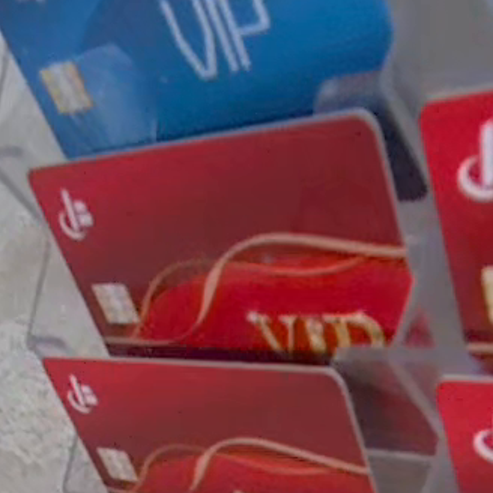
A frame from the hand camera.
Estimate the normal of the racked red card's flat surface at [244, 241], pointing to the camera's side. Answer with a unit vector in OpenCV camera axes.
(-0.59, 0.54, -0.60)
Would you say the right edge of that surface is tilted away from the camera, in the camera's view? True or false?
False
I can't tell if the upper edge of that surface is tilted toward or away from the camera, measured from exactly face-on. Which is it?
Toward
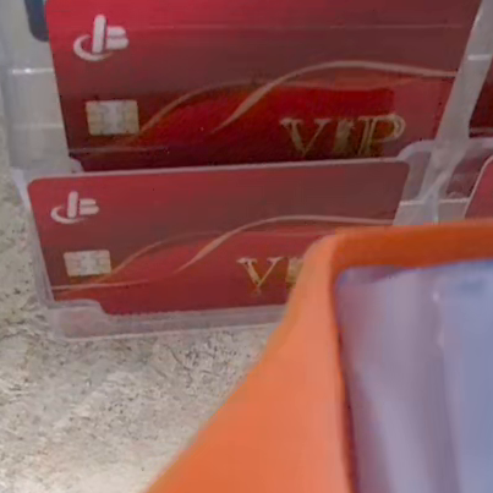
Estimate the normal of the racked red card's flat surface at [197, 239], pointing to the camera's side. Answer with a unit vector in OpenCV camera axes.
(0.13, 0.77, -0.62)
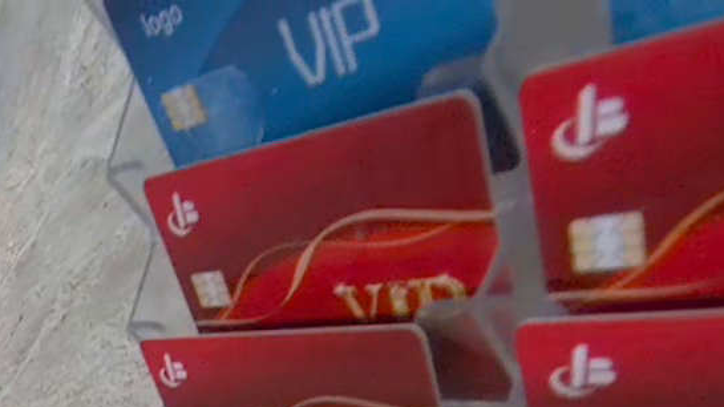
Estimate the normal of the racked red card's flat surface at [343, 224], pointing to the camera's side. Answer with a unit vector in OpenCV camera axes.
(-0.57, 0.50, -0.65)
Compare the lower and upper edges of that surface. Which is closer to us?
Upper
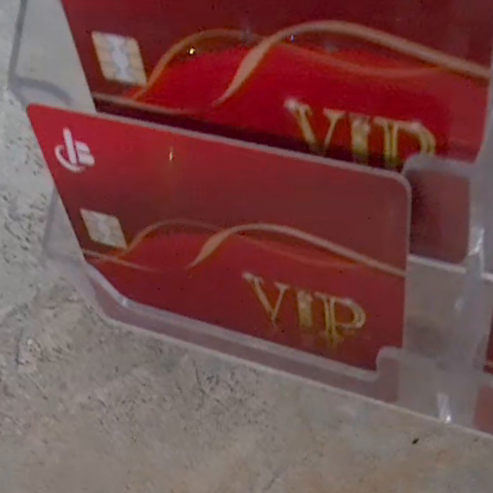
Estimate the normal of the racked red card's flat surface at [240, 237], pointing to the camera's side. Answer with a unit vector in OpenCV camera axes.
(-0.45, 0.61, -0.65)
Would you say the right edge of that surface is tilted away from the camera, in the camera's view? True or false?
False
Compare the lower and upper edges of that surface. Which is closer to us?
Upper
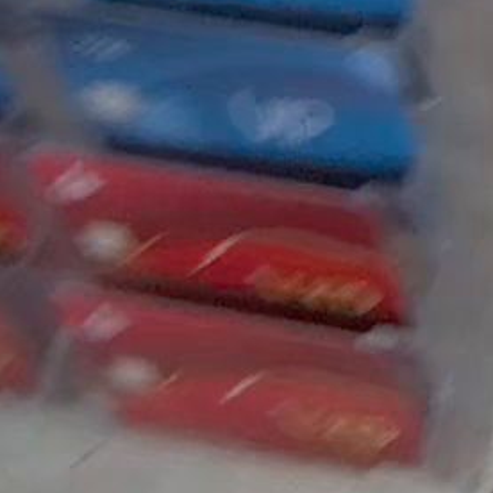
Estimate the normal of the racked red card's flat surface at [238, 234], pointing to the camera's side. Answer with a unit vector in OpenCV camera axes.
(-0.50, 0.70, -0.51)
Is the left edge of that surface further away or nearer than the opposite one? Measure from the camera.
Further away
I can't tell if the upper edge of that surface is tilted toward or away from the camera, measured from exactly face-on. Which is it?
Toward
